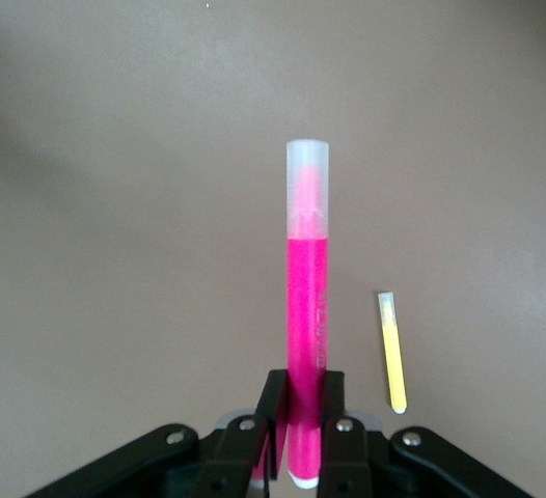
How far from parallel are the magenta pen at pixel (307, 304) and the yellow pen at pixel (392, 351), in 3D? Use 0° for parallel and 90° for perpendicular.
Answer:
9°
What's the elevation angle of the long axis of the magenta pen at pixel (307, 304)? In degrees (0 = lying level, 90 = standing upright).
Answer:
2°
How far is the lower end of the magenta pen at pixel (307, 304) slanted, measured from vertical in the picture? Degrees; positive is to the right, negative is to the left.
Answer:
-1
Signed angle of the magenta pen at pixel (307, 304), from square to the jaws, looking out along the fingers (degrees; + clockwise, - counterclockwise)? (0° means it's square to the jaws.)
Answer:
2
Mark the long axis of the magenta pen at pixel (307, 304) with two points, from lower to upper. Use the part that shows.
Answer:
(304, 488) and (309, 139)
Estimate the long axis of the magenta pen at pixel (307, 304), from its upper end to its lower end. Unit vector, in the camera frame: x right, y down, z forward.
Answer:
[-0.01, 1.00, 0.06]
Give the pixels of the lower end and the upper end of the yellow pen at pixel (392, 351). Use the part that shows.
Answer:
(399, 413) and (385, 292)
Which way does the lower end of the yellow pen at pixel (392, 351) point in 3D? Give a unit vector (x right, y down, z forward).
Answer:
[0.15, 0.99, 0.08]
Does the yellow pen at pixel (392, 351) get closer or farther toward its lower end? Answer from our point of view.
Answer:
farther
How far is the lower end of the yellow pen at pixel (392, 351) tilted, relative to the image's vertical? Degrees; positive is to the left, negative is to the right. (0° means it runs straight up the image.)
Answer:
-7
